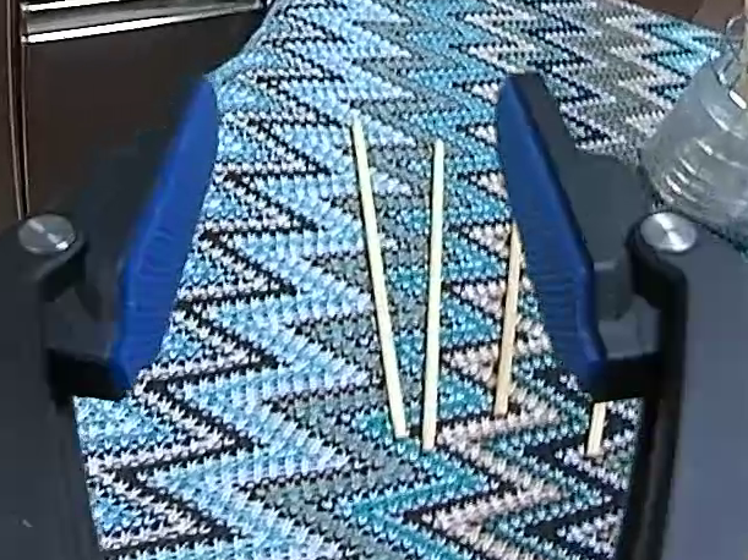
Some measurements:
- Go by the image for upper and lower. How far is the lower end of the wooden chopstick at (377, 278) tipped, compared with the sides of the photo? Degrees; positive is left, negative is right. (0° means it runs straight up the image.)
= -8
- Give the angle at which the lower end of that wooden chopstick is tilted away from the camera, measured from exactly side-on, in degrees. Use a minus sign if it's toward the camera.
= -33
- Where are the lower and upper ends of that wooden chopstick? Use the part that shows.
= (400, 439) and (355, 114)
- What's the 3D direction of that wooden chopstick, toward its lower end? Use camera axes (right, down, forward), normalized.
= (0.11, 0.85, -0.51)
